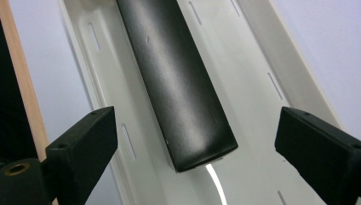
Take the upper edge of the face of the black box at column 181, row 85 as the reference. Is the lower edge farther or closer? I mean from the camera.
closer
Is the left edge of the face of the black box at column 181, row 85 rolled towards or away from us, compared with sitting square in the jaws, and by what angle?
towards us by 6 degrees
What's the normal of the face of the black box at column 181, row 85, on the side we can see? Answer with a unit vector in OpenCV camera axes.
[0.11, -0.21, -0.97]
